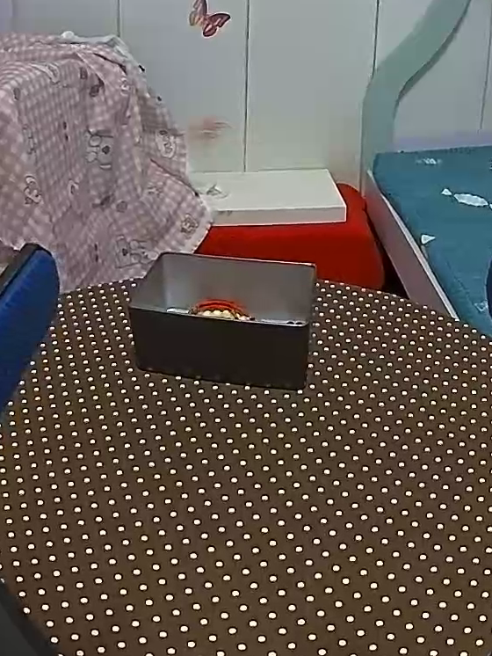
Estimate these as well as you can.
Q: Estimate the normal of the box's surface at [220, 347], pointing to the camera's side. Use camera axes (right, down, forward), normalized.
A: x=-0.18, y=0.59, z=-0.79
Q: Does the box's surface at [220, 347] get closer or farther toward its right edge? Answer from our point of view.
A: closer
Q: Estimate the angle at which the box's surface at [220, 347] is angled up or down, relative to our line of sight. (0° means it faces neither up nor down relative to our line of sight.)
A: down by 39°
